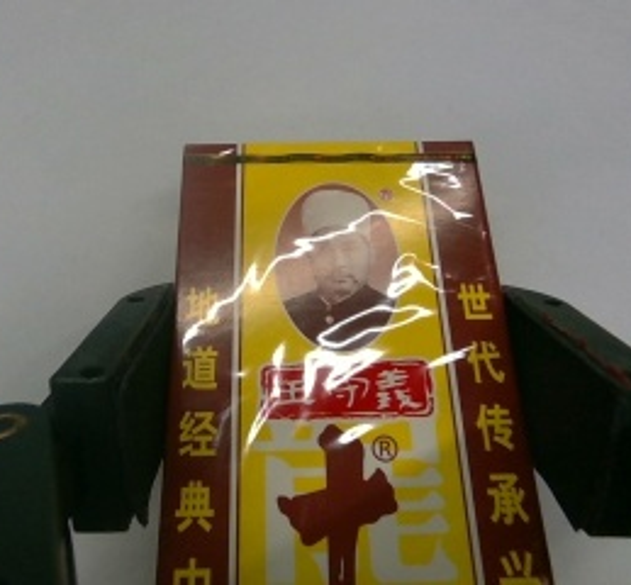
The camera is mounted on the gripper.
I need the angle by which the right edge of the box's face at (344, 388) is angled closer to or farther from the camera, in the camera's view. farther by 6°
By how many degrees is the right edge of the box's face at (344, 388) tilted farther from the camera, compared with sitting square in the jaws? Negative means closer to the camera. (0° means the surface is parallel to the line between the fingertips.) 0
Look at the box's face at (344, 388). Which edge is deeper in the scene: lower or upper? upper
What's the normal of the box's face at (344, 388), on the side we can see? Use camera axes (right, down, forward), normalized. (0.05, -0.41, -0.91)
